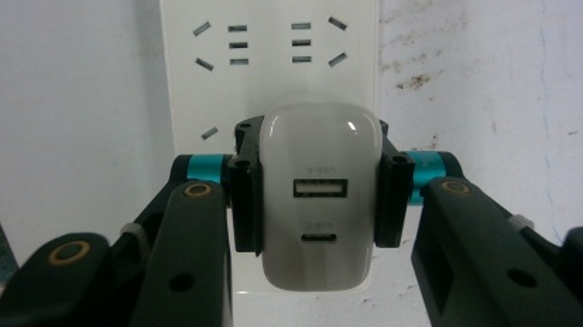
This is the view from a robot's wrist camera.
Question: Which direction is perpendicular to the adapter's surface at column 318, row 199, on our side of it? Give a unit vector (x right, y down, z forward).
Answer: x=0.02, y=0.28, z=-0.96

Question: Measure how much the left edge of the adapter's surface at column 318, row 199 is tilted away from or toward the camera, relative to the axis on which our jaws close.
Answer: 1 degree away

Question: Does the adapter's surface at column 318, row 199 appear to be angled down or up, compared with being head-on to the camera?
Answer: down

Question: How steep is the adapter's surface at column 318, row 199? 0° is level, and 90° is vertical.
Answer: 3 degrees

